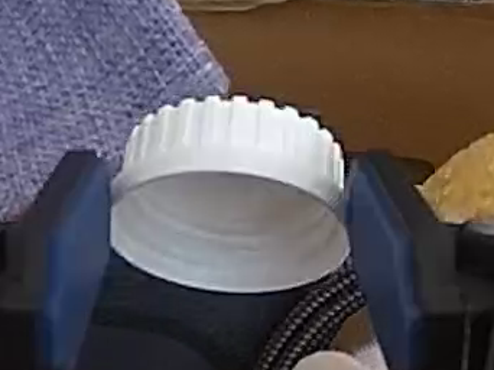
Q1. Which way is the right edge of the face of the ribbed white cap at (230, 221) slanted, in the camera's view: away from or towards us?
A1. towards us

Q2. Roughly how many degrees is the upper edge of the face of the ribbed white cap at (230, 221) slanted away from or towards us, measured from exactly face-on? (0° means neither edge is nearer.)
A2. towards us by 49 degrees

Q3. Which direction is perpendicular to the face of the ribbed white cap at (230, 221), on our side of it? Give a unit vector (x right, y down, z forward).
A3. x=-0.15, y=0.72, z=-0.67

